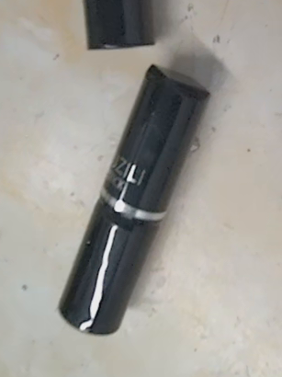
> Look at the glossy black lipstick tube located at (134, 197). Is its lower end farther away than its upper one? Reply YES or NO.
YES
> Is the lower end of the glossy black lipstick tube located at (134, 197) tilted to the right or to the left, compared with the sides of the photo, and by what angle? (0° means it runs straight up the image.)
20° left
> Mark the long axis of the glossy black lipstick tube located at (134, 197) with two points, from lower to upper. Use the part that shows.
(84, 331) and (179, 76)
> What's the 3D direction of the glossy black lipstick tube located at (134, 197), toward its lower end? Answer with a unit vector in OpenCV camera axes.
(-0.34, 0.88, 0.32)
